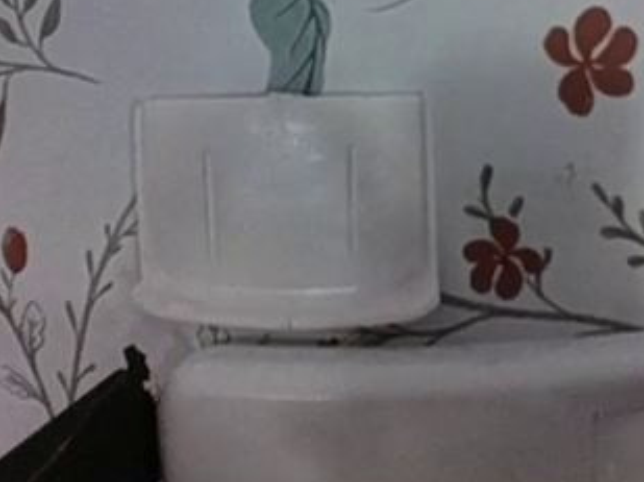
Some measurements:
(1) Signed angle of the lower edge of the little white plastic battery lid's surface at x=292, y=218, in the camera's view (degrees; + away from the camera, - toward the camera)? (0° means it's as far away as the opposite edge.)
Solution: 8
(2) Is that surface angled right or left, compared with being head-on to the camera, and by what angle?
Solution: 10 degrees left
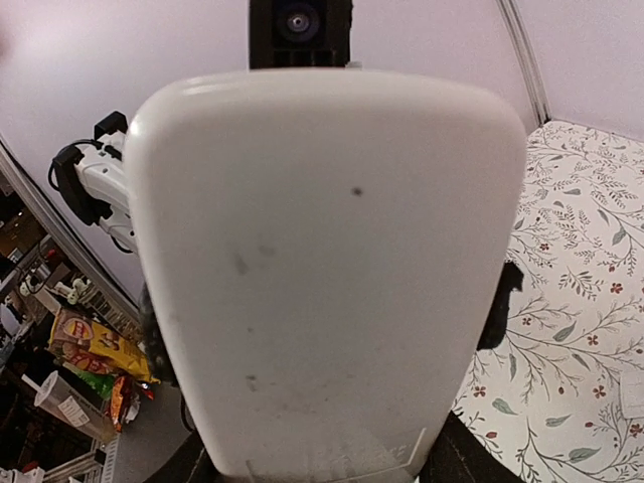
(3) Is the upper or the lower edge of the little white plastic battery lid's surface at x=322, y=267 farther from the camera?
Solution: the lower edge
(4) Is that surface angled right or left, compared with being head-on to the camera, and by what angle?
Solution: 8 degrees right
